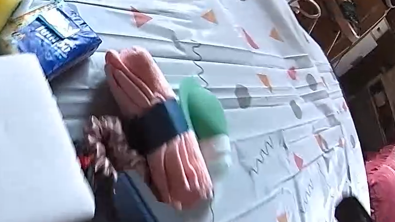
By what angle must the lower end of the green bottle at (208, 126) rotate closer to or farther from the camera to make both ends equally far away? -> Turn it farther from the camera by 7 degrees.
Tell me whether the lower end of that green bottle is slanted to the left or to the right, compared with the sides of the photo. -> Right.
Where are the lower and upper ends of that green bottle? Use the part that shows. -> (224, 176) and (188, 77)
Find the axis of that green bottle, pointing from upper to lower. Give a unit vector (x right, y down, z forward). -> [0.39, 0.91, -0.17]
